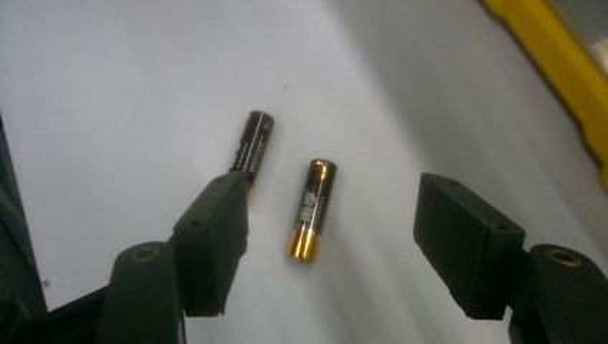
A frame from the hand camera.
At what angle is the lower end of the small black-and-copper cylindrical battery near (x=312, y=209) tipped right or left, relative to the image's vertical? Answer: 13° left
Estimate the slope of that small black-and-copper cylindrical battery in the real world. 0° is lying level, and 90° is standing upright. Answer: 3°
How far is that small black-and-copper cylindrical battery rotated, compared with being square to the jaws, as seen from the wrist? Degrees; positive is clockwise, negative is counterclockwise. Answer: 15
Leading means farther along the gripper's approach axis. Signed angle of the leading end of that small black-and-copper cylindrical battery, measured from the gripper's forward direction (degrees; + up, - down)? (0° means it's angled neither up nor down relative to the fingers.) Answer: 58
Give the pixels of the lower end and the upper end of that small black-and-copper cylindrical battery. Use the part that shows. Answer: (x=300, y=261) and (x=324, y=160)
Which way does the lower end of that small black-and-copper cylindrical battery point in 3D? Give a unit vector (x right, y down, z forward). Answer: [-0.23, 0.94, -0.23]
